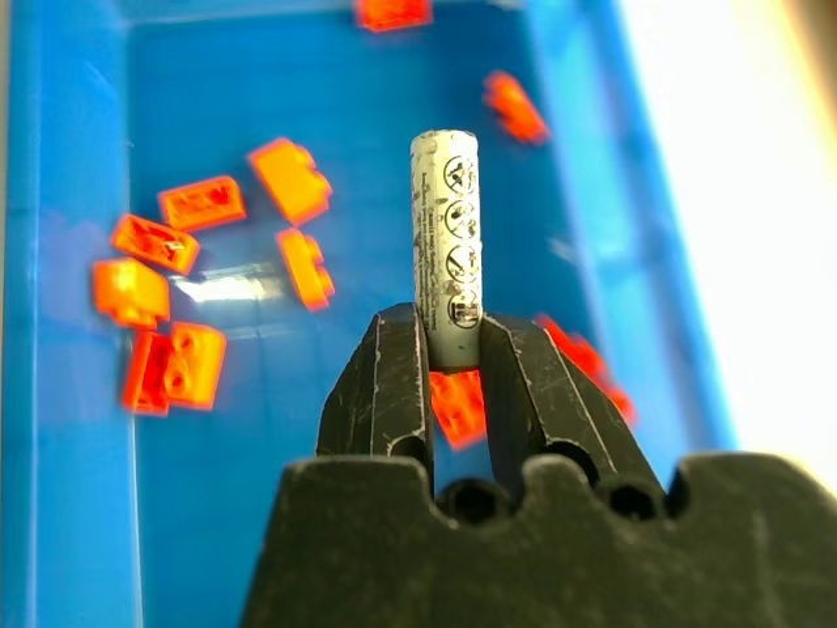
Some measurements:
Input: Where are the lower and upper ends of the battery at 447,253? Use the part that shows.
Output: 449,372 and 444,130
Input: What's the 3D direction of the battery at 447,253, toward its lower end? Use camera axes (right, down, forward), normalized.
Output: x=0.02, y=1.00, z=-0.05
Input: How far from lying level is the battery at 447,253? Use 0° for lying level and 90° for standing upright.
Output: 9 degrees
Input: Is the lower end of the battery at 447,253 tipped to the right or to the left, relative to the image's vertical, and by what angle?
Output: right by 1 degree
